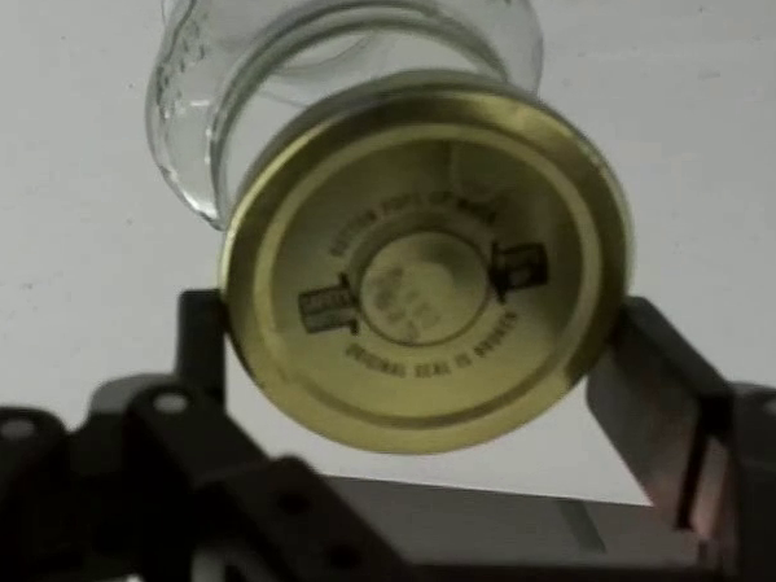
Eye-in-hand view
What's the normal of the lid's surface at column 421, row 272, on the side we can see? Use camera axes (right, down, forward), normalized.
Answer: (0.13, 0.43, -0.89)
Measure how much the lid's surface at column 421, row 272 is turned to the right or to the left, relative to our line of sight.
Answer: Right by 10 degrees
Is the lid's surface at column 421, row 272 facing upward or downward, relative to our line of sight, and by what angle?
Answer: Down by 25 degrees
